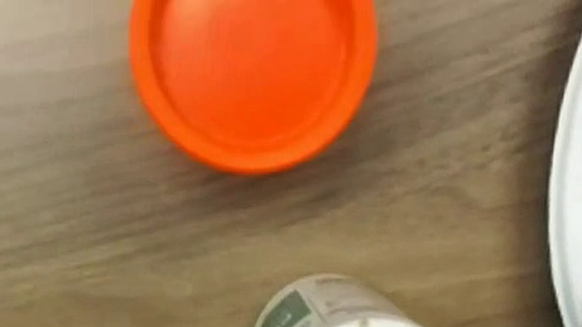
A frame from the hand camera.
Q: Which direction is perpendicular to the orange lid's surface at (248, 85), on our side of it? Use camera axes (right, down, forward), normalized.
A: (0.03, -0.05, -1.00)
